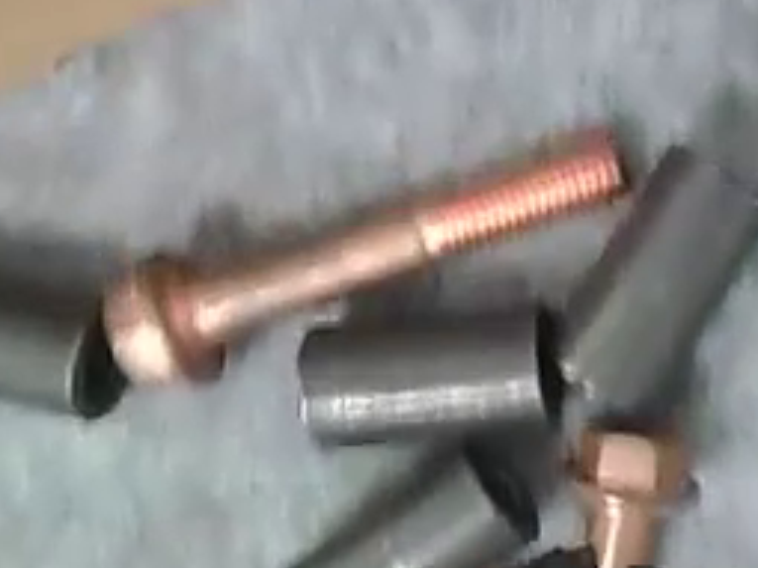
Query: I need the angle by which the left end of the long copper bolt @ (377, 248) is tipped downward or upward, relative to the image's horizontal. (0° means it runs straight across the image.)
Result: down by 20 degrees
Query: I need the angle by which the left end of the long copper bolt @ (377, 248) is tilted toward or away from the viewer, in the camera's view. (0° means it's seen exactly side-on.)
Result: away by 12 degrees
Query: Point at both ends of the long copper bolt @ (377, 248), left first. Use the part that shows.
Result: (111, 343) and (623, 161)
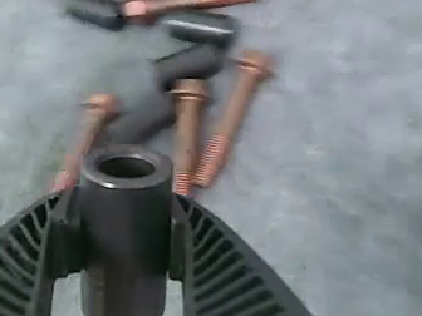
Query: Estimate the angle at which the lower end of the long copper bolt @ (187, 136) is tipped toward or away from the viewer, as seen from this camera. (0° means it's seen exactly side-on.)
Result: toward by 17 degrees
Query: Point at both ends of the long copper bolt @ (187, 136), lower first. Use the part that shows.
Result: (181, 195) and (192, 78)
